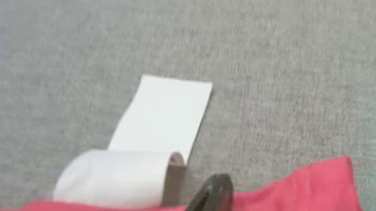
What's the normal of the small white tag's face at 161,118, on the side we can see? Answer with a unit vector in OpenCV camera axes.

(-0.19, -0.64, -0.74)

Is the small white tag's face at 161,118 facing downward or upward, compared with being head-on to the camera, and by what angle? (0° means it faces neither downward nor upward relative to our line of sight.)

Upward by 40°.

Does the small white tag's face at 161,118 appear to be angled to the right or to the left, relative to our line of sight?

To the left.

